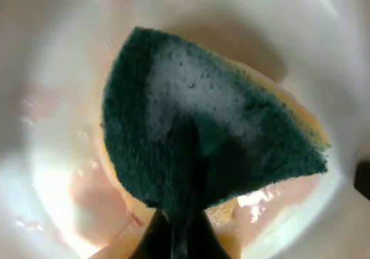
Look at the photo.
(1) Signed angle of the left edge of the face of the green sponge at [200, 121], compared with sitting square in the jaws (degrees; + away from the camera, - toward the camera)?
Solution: 1
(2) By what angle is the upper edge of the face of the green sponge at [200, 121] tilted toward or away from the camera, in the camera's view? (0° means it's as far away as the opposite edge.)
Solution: toward by 2 deg
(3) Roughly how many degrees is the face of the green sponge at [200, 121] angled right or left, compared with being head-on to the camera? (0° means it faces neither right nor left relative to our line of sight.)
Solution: right by 4 deg
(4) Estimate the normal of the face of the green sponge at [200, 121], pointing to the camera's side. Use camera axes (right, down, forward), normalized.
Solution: x=0.00, y=0.07, z=-1.00
